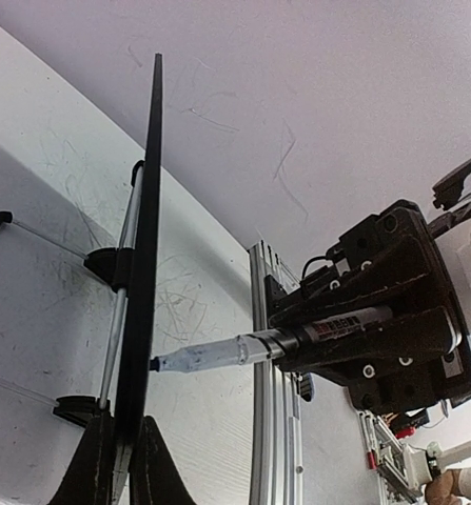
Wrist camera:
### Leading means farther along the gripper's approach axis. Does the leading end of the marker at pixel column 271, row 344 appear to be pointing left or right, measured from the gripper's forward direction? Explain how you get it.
Ends: right column 391, row 310; left column 149, row 367
Axis, left to right (right, down, forward): (0.84, -0.05, 0.55)
Fingers: (-0.27, -0.45, 0.85)
Result: right

